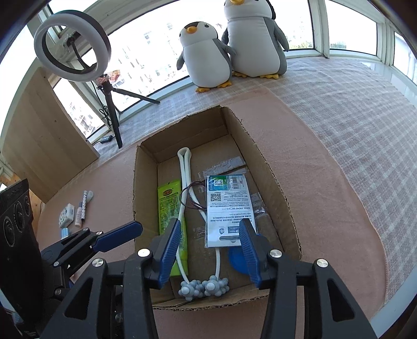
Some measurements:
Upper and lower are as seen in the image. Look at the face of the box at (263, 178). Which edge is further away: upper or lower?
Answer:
Lower
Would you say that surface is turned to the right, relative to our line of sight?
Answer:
Nope
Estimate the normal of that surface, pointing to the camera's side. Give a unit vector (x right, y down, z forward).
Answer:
[-0.96, 0.28, -0.03]
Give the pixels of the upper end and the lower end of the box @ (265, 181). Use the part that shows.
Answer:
(223, 106) and (297, 259)
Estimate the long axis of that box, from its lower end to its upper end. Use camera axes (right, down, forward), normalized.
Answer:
[-0.24, -0.78, 0.58]
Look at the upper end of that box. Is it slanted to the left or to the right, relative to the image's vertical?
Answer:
Left
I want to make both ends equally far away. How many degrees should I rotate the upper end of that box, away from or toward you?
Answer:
Turn it toward me by 33°
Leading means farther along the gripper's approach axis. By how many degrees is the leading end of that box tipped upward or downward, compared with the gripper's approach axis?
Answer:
Up by 42°
